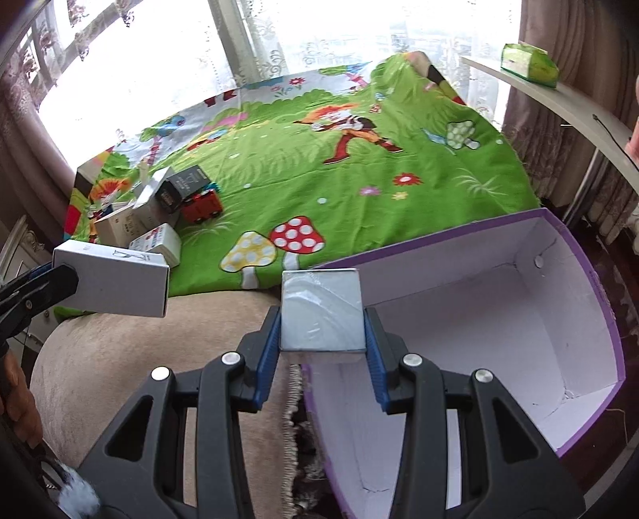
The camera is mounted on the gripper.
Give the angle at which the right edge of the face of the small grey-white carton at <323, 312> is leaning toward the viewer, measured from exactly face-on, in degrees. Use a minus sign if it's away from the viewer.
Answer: -1
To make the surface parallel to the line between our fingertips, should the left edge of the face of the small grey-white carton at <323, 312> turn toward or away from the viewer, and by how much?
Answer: 0°
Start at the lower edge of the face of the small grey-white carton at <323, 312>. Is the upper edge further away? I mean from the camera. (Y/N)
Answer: Y
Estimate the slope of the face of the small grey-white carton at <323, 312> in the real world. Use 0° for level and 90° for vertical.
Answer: 11°
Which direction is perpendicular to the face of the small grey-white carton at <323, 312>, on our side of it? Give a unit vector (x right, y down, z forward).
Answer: (0.00, -0.56, -0.83)
